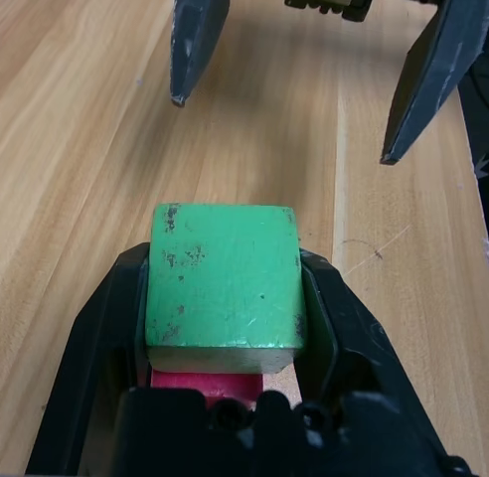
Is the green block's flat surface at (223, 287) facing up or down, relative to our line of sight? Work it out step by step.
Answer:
Normal (right, down, forward): [0.14, -0.47, -0.87]
Result: up
